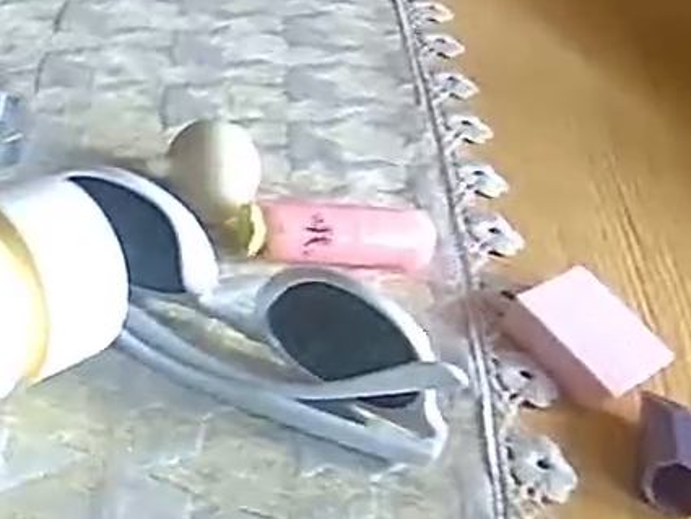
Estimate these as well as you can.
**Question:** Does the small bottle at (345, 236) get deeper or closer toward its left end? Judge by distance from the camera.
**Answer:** closer

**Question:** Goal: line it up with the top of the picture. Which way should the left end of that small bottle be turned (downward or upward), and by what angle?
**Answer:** turn it 5° down

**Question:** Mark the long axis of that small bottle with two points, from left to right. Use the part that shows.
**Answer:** (254, 228) and (435, 244)

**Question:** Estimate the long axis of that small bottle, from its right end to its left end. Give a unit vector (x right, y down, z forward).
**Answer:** (-0.89, -0.06, -0.45)

